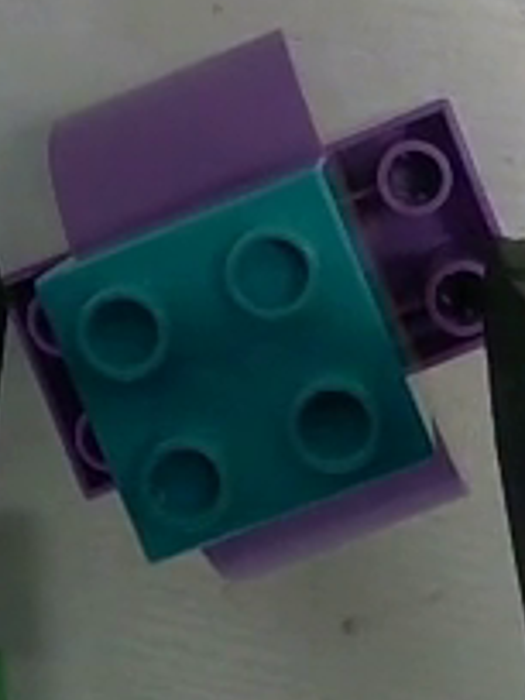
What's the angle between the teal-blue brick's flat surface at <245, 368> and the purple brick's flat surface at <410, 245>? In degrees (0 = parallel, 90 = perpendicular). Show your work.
Normal (right, down, forward): x=-0.07, y=0.19, z=-0.98
Other normal: x=-0.09, y=0.18, z=-0.98
Result: 1°
